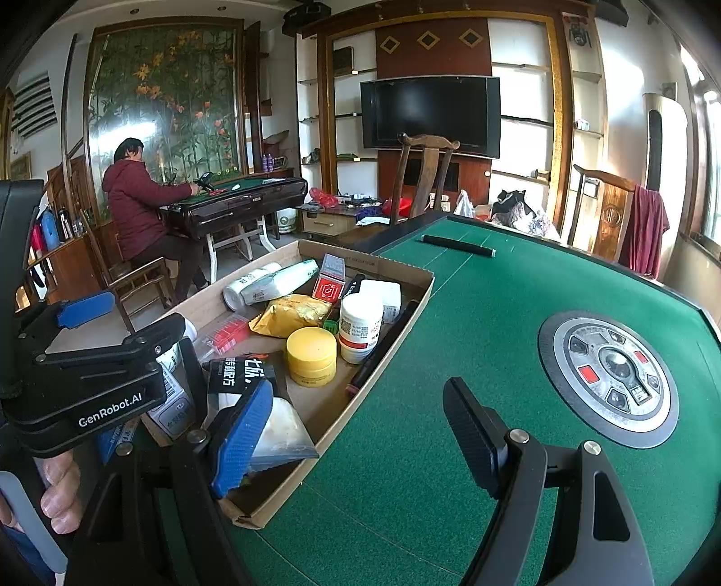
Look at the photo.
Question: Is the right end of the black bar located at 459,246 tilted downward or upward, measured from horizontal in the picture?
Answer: Downward.

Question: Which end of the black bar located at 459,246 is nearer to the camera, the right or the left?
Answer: The right end.

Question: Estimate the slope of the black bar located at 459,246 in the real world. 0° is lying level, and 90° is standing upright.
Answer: 1°.

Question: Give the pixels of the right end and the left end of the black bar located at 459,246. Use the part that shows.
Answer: 495,254 and 422,238

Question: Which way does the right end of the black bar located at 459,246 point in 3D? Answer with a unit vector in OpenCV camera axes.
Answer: x=0.86, y=0.24, z=-0.45

